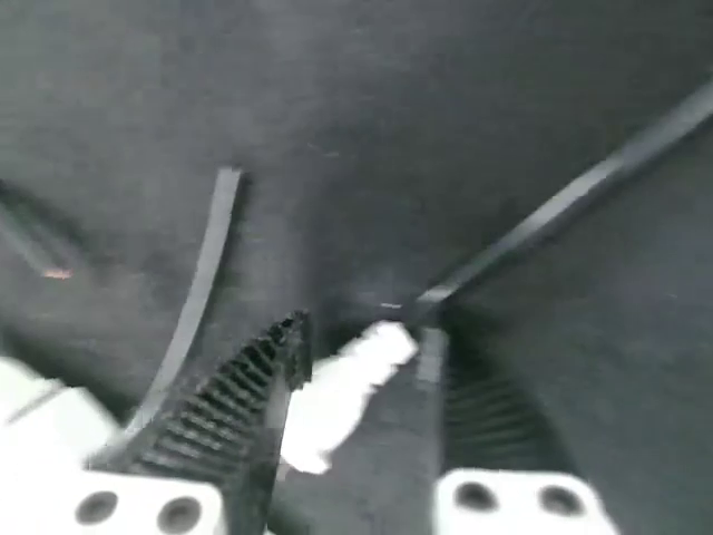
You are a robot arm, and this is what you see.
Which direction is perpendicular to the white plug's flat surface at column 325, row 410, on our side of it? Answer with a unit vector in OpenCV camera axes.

[-0.19, 0.22, -0.96]

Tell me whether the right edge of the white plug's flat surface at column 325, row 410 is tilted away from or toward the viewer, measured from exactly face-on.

Toward the viewer.

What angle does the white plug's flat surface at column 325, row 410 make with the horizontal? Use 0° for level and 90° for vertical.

8 degrees.

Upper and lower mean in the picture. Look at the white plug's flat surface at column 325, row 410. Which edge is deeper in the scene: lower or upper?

The lower edge.

